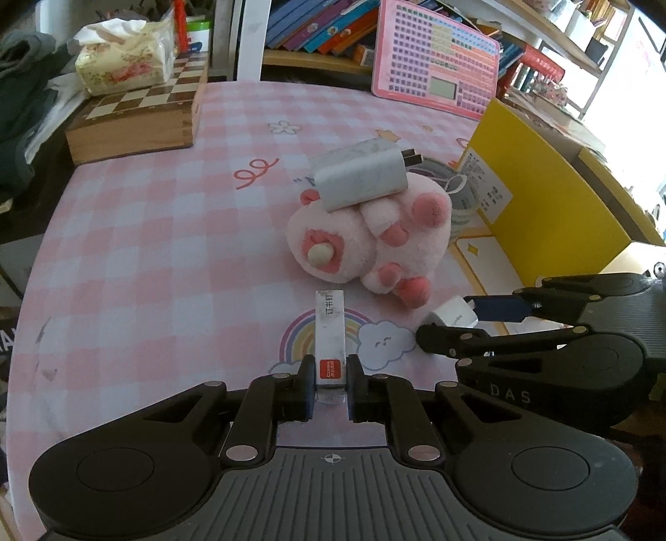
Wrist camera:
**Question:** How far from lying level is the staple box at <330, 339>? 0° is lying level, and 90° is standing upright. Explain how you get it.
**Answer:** Ends: lower <330, 388>; upper <330, 290>
Axis, upper to lower (right, down, forward): x=0.00, y=0.77, z=-0.64
Up: x=0.21, y=-0.61, z=-0.76
Result: 1°

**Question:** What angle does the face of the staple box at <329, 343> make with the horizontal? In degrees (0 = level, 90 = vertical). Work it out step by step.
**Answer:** Normal (right, down, forward): x=-0.02, y=-0.63, z=-0.77
Up: x=0.21, y=-0.61, z=-0.76
Result: 14°

